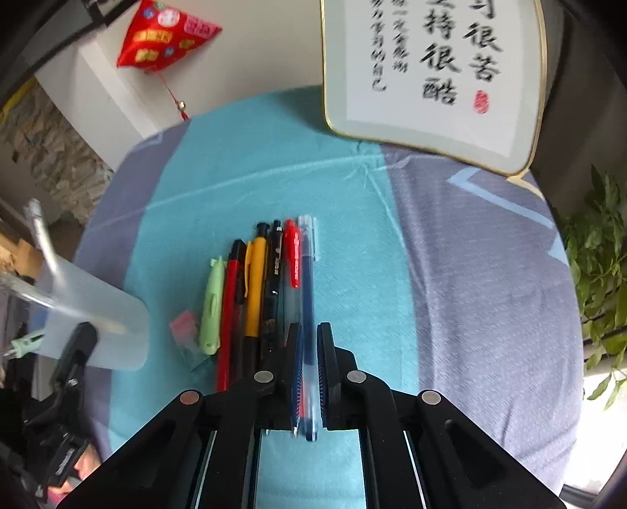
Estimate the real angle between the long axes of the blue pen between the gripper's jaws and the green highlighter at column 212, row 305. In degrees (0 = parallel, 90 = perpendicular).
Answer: 5°
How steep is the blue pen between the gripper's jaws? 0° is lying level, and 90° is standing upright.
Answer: 2°
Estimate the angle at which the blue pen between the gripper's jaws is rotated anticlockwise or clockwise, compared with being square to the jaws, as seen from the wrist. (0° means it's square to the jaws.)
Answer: 2° anticlockwise
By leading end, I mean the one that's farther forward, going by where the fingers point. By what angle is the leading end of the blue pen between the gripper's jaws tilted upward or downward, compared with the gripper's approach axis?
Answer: 50° upward
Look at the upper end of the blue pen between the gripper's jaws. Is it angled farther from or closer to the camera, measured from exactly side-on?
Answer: farther from the camera
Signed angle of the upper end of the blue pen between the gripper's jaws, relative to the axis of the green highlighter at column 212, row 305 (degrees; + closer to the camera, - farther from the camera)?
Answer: 4
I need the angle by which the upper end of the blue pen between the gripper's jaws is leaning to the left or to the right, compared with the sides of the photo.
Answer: 2° to the left
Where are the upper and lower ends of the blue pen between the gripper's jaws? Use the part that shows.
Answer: column 305, row 215 and column 312, row 441
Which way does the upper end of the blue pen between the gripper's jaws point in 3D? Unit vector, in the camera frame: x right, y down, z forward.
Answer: (-0.03, -0.88, 0.48)
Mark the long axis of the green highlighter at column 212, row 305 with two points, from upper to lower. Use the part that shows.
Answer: column 220, row 256 and column 208, row 355
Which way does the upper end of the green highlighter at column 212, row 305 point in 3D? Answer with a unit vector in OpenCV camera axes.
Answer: (-0.05, -0.84, 0.54)
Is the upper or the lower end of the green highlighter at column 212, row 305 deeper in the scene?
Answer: the upper end
